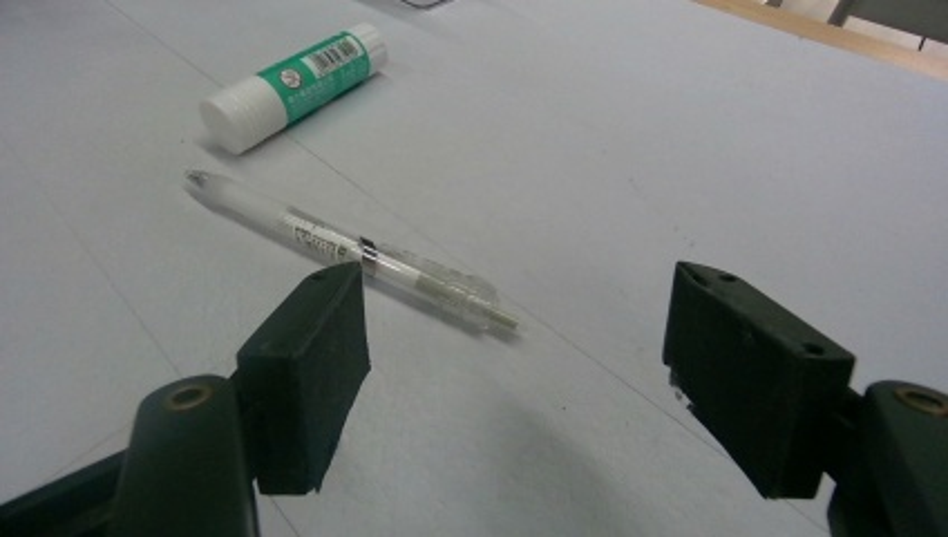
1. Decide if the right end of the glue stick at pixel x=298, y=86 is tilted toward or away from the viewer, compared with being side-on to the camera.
away
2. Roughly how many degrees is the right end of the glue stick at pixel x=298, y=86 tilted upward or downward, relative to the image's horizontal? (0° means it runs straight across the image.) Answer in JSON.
{"direction": "up", "degrees": 28}
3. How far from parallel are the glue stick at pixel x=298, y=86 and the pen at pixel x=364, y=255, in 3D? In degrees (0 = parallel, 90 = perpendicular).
81°
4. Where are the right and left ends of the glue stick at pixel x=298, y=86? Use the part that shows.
x=382, y=41 and x=210, y=132
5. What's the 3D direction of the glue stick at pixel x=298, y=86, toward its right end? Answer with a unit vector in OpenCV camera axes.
(0.56, -0.61, 0.56)
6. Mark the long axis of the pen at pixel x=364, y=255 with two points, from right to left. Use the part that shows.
x=521, y=318 and x=182, y=181
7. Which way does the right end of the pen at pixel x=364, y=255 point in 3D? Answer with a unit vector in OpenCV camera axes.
(0.90, 0.35, -0.25)
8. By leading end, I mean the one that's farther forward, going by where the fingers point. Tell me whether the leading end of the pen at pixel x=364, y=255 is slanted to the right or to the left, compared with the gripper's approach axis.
left
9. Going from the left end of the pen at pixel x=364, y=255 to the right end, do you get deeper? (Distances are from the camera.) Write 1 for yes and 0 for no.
0
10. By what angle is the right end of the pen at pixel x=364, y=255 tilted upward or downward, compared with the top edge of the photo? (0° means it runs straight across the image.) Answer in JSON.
{"direction": "down", "degrees": 22}
